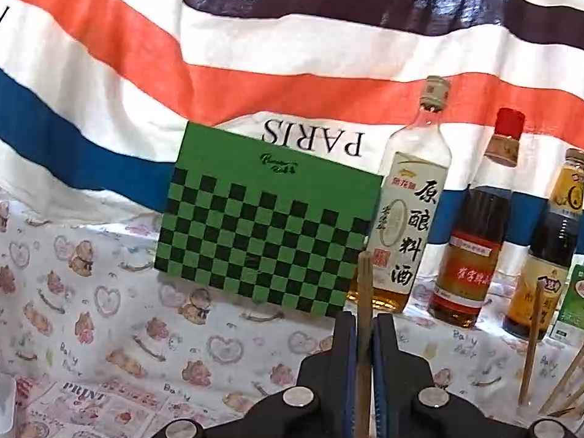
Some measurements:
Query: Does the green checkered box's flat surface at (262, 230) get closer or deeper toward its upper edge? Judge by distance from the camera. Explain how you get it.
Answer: Normal (right, down, forward): (-0.01, 0.15, -0.99)
Result: Closer
